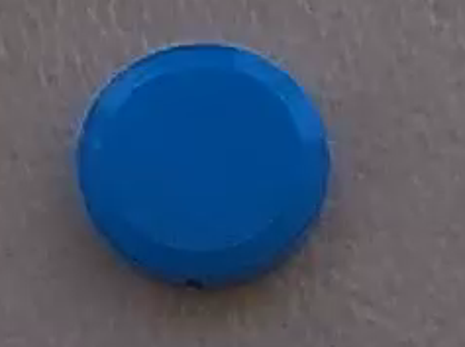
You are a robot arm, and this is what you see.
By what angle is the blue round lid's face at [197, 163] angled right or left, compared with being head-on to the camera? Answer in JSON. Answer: {"direction": "left", "degrees": 5}
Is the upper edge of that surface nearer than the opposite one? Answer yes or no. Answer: no
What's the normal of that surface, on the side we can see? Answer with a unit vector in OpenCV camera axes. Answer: (-0.06, -0.23, -0.97)
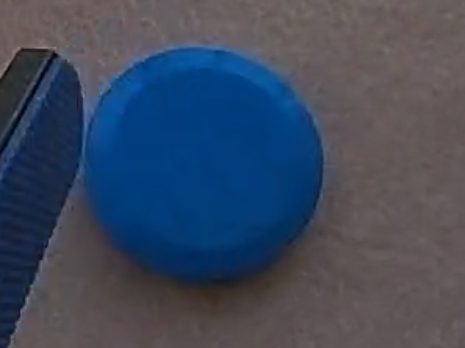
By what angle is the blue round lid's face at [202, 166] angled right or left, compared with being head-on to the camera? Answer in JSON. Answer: {"direction": "right", "degrees": 6}
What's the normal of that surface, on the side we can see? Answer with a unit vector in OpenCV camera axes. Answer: (0.14, -0.18, -0.97)
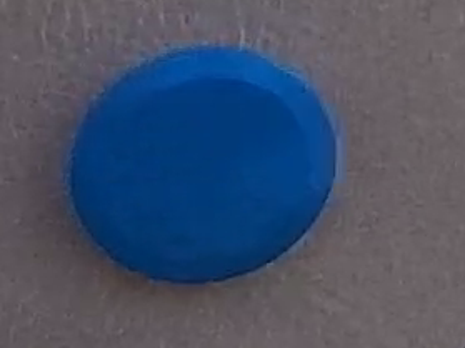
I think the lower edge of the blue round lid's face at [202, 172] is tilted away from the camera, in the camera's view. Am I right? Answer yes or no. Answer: yes
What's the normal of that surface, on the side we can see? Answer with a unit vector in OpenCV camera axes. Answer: (0.11, 0.23, -0.97)
